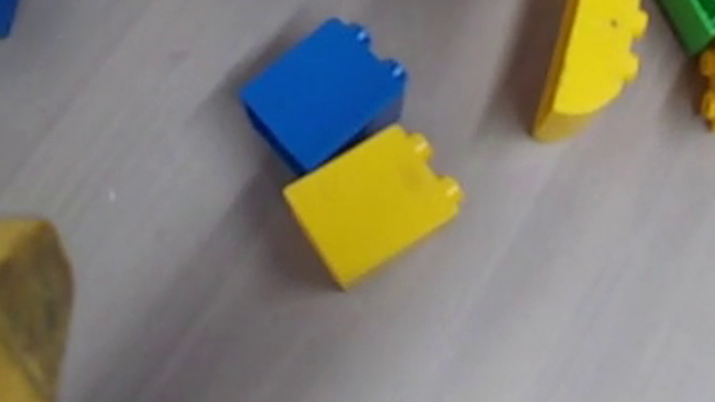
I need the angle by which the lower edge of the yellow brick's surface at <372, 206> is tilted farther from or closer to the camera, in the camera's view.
Closer by 10°
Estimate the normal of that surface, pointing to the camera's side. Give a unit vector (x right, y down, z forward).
(0.01, -0.18, -0.98)
